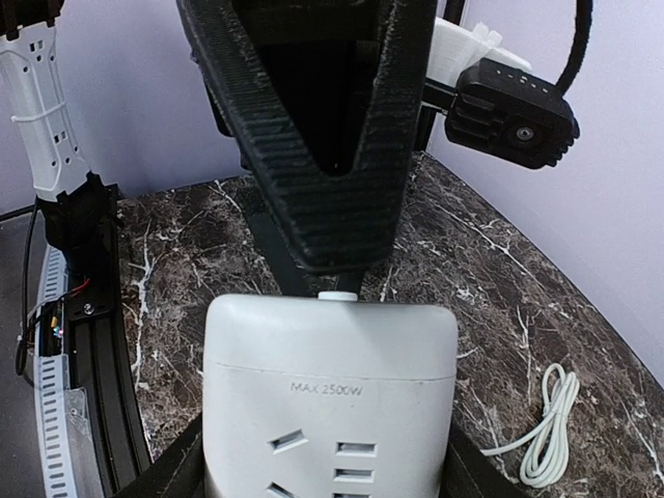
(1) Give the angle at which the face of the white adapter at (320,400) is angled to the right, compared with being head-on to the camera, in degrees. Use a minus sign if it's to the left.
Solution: -3
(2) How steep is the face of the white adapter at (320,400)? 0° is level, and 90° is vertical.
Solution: 41°.
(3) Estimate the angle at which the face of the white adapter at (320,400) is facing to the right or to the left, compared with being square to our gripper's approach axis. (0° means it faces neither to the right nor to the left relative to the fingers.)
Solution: To the left by 2°.
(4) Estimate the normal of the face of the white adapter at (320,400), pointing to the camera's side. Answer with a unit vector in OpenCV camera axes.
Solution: (-0.01, -0.12, -0.99)
